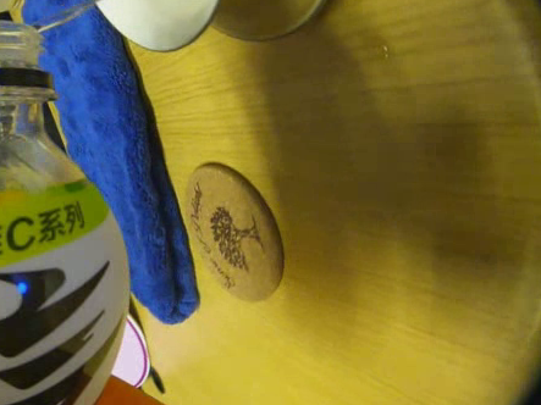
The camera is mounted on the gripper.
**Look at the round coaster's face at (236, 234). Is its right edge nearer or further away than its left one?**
Nearer.

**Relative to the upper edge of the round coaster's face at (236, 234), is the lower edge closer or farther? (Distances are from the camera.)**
Farther.

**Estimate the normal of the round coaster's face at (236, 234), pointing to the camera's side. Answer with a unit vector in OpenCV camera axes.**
x=-0.70, y=0.40, z=-0.59

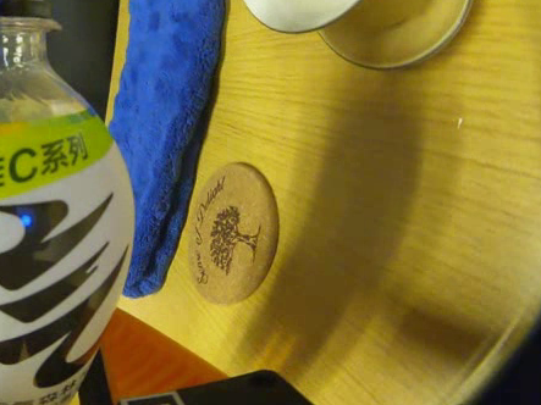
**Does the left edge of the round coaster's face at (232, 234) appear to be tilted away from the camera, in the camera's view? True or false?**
True.

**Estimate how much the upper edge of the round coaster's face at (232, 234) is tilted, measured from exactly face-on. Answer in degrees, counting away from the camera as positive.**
-4

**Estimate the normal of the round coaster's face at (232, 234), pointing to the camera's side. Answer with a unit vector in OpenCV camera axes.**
x=-0.78, y=0.02, z=-0.63

